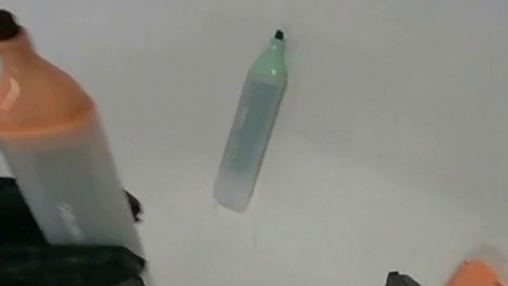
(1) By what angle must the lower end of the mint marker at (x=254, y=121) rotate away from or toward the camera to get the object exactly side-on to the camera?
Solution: Turn it 4 degrees toward the camera.
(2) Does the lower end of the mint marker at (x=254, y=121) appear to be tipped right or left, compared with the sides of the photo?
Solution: Left.
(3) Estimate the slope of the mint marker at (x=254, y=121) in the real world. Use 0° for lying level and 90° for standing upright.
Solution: 3 degrees.
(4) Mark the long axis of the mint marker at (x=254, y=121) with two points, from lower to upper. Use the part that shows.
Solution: (x=228, y=209) and (x=281, y=31)
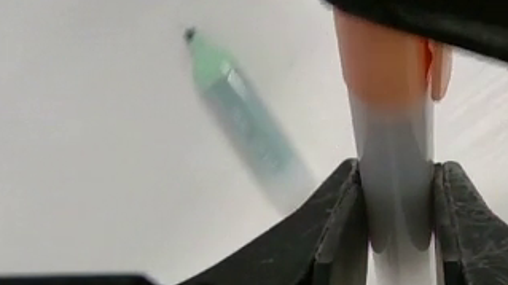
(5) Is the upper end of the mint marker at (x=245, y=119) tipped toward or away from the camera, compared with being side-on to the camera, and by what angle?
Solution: 8 degrees away.
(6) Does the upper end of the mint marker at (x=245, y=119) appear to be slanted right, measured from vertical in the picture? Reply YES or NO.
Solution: NO
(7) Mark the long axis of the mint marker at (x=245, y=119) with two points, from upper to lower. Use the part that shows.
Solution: (x=186, y=29) and (x=301, y=205)
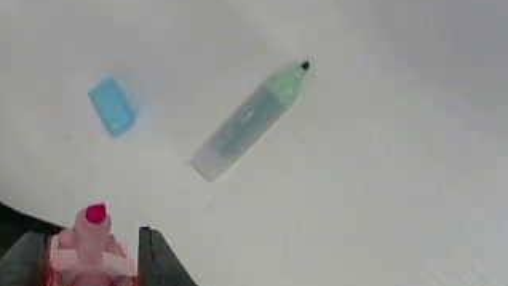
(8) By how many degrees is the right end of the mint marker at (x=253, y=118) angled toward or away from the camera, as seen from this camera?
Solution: 7 degrees toward.
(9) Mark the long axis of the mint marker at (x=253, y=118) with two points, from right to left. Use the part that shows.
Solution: (x=309, y=63) and (x=199, y=172)
